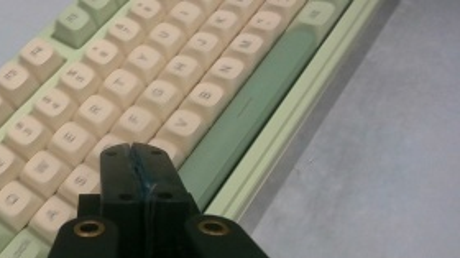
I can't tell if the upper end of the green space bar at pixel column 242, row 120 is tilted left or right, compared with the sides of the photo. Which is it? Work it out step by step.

Ends: upper column 310, row 26; lower column 186, row 198
Result: Right.

